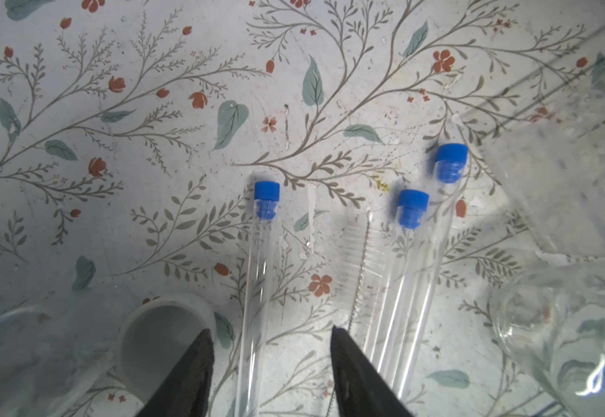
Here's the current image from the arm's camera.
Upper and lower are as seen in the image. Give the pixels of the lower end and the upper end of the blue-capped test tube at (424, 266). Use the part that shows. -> (389, 392) and (457, 143)
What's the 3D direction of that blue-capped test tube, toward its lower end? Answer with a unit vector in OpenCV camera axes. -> (-0.31, 0.95, -0.10)
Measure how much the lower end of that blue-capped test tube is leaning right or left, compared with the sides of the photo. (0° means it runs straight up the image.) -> 15° left
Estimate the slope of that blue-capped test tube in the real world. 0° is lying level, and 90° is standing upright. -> 1°
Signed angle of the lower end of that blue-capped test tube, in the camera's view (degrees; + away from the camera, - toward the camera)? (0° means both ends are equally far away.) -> -3
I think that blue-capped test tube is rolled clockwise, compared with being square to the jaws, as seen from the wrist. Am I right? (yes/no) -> Yes
